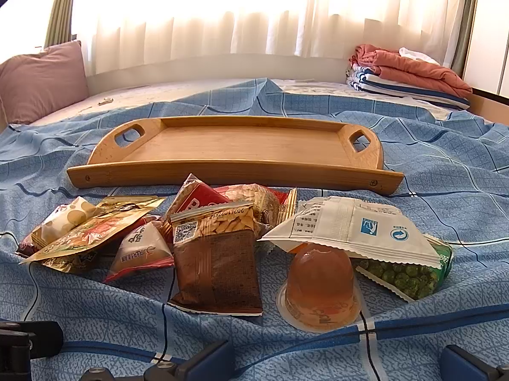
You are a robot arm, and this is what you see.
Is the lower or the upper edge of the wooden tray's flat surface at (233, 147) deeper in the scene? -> upper
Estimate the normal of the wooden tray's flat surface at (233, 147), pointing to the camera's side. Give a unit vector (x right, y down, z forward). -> x=0.01, y=-0.92, z=-0.39
